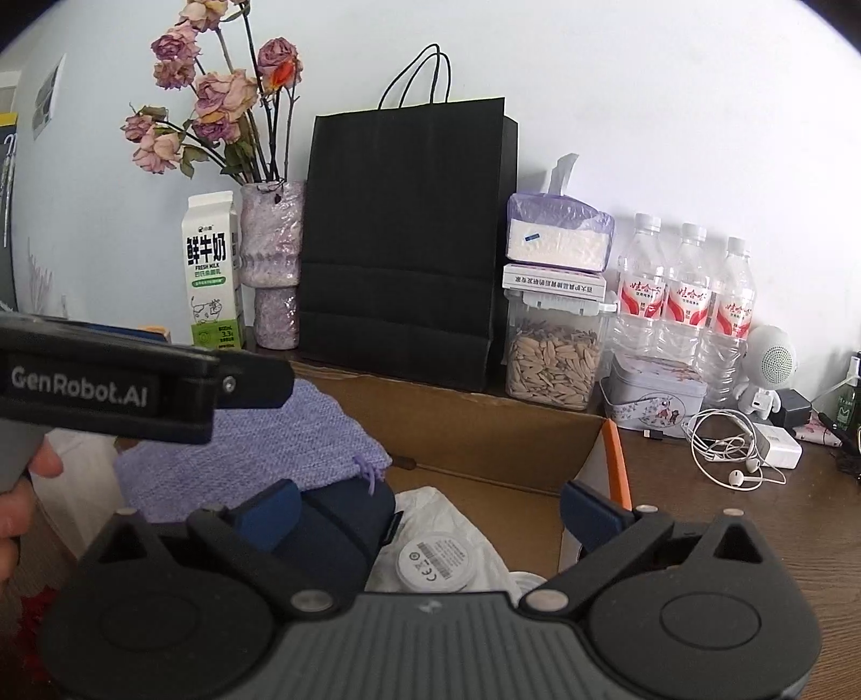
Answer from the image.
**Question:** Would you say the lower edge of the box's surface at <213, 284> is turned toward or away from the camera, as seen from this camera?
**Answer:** away

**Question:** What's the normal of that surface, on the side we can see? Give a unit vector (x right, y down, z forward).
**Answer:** (0.31, 0.30, -0.90)

